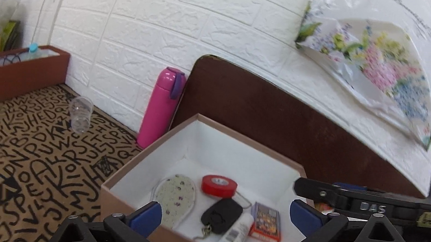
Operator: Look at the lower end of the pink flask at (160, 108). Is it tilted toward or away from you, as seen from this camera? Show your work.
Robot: Ends: lower (145, 149); upper (176, 68)
Axis, upper to lower (right, down, forward): x=-0.44, y=0.83, z=0.34
Result: Away from me
